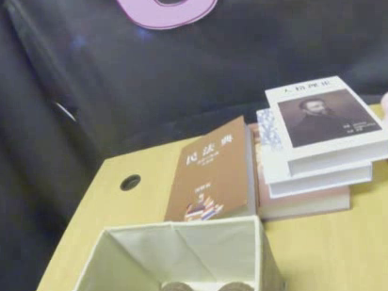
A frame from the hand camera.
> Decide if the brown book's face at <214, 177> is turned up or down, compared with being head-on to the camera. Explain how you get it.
Normal (right, down, forward): (-0.61, -0.68, -0.41)
Result: up
